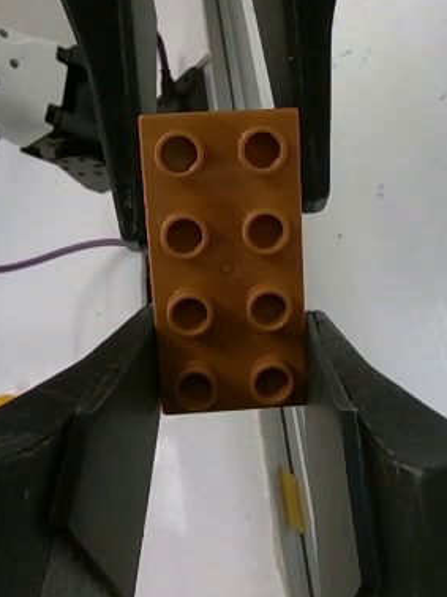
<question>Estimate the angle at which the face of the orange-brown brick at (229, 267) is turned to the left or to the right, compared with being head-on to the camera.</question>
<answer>0°</answer>
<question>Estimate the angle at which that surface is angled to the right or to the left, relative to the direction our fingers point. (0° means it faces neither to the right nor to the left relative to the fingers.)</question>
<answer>4° to the right</answer>
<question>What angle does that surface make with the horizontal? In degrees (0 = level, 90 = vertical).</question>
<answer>55°</answer>
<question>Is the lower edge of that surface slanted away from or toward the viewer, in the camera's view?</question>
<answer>Away from the viewer</answer>
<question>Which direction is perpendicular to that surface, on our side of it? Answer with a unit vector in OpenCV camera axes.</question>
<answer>[-0.01, 0.26, -0.97]</answer>
